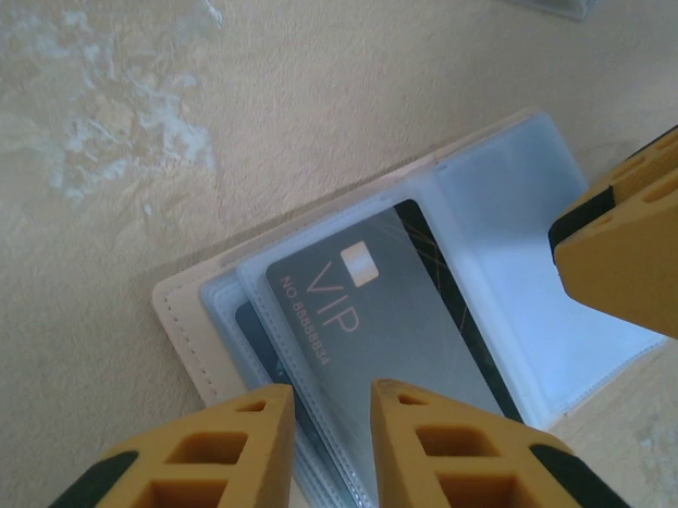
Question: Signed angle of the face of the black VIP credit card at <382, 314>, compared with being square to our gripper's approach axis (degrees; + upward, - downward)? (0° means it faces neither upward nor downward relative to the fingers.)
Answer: 37

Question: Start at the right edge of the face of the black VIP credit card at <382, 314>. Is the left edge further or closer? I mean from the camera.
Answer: Closer.

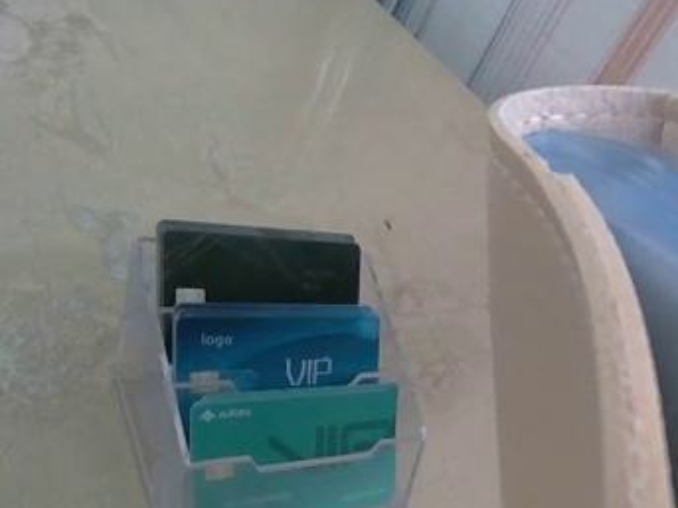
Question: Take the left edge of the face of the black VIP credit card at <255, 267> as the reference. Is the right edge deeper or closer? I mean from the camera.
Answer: Deeper.

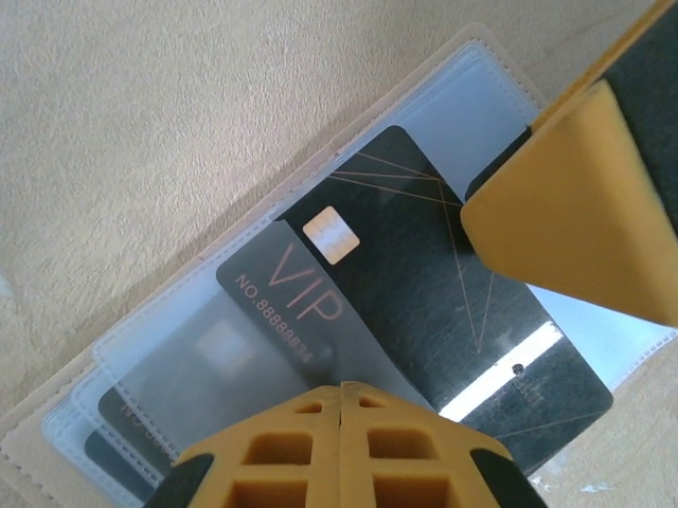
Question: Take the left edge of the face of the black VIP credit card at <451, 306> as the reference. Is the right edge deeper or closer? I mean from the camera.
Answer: Deeper.

